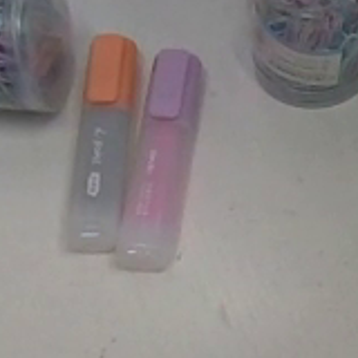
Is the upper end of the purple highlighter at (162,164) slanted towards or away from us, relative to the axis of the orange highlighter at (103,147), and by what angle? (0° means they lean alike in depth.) 1° towards
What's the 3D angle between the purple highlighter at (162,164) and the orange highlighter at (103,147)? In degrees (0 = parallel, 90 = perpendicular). 3°
